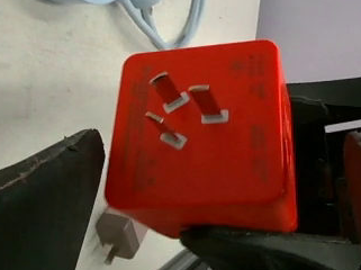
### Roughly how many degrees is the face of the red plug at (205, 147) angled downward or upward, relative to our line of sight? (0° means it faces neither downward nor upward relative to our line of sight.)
21° up

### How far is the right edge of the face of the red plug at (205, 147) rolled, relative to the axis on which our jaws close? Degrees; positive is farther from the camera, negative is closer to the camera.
-9

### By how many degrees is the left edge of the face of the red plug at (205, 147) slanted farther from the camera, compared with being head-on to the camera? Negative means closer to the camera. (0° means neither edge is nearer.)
14

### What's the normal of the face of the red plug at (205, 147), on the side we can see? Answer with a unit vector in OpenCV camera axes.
[-0.28, -0.37, -0.88]

